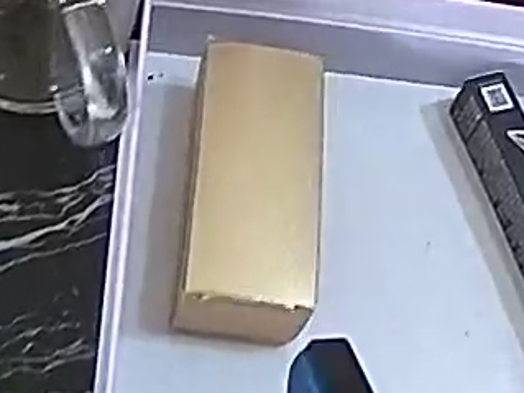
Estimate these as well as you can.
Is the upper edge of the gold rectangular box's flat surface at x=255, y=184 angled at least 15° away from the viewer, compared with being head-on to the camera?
Yep.
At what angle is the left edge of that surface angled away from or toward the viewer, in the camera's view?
12° toward.
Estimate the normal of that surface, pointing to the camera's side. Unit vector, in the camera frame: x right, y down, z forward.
[0.19, -0.43, -0.88]
